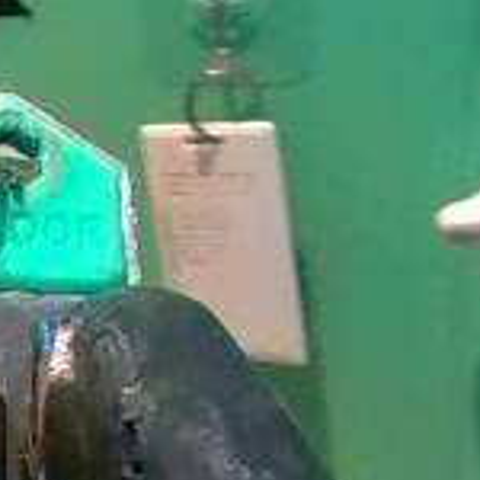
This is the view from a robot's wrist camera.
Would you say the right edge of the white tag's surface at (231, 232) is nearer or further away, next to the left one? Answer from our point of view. nearer
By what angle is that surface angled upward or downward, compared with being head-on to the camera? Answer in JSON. {"direction": "down", "degrees": 20}
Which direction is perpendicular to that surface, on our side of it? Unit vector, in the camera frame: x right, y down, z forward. [-0.39, 0.32, -0.86]
